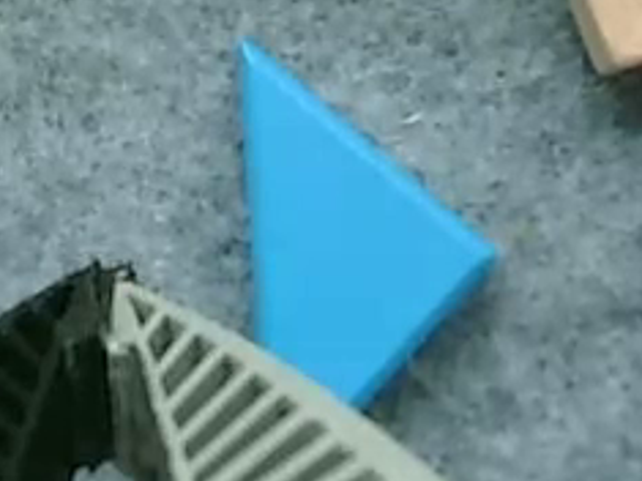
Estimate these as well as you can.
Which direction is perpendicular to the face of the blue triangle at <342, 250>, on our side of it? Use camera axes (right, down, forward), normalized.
(-0.06, -0.01, -1.00)
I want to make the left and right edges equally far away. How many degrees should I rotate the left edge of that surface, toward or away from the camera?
Turn it 2° toward the camera.
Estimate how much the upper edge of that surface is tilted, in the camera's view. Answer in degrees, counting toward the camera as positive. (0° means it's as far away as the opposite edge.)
0
